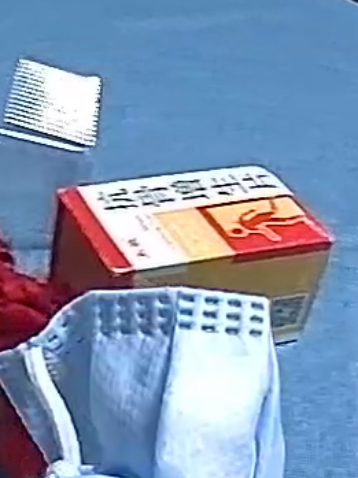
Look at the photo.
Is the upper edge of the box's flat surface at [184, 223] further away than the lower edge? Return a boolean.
true
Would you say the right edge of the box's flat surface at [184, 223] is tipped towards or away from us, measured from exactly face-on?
away
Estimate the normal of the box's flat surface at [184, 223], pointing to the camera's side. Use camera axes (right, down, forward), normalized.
x=0.17, y=-0.79, z=-0.59
